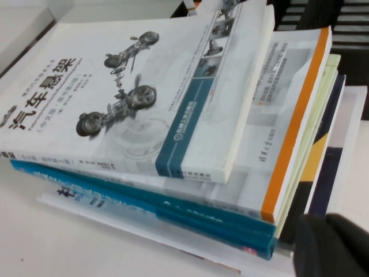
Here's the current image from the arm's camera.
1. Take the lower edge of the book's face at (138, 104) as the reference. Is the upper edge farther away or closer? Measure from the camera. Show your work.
Normal (right, down, forward): (-0.28, -0.64, -0.72)
Result: Farther away.
